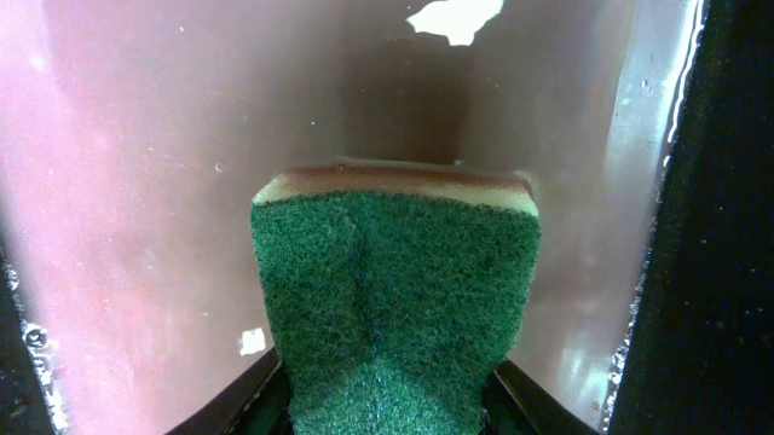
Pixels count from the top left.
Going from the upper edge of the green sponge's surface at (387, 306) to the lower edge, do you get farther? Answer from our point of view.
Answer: Yep.
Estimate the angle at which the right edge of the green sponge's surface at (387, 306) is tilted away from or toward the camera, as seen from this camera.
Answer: Toward the camera by 5 degrees.
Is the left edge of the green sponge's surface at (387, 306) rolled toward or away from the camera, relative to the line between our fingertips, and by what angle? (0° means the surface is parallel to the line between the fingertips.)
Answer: Away from the camera by 4 degrees.
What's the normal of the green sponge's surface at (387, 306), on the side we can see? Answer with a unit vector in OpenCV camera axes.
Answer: [-0.07, 0.29, -0.95]
